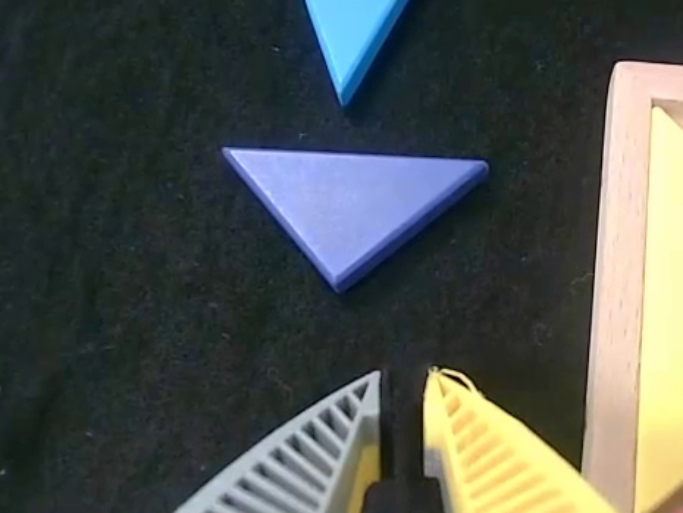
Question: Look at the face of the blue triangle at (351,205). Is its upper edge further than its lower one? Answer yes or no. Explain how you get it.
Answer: Normal (right, down, forward): x=-0.17, y=-0.33, z=-0.93
Result: Yes

